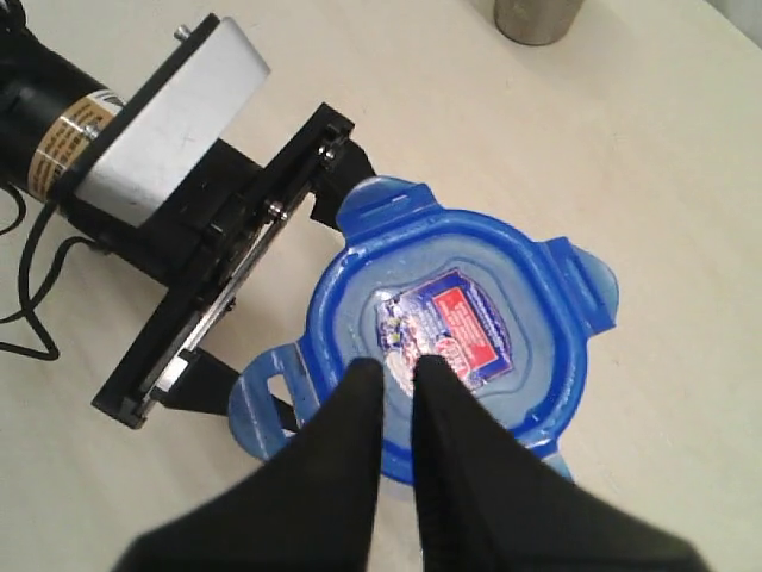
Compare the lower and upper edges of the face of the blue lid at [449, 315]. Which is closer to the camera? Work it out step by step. Normal (right, down, forward): x=0.03, y=-0.33, z=-0.94
Result: the lower edge
